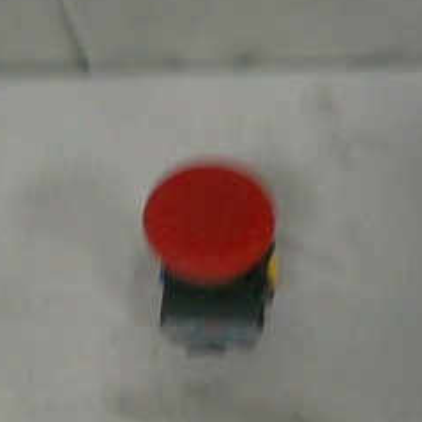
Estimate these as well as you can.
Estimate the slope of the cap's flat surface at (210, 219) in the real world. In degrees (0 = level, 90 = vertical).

3 degrees

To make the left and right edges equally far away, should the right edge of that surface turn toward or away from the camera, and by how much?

turn it 2 degrees away from the camera

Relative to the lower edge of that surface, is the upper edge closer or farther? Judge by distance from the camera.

farther

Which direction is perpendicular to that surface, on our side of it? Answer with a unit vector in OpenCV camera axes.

[-0.02, -0.45, -0.89]

